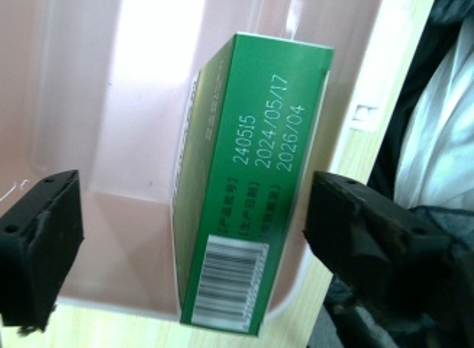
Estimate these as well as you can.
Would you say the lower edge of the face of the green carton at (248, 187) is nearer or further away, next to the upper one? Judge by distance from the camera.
further away
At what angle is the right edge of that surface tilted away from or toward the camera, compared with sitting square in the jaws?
3° toward
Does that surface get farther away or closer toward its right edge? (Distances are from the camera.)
farther away
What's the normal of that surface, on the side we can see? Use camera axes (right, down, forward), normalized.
(0.16, 0.22, -0.96)
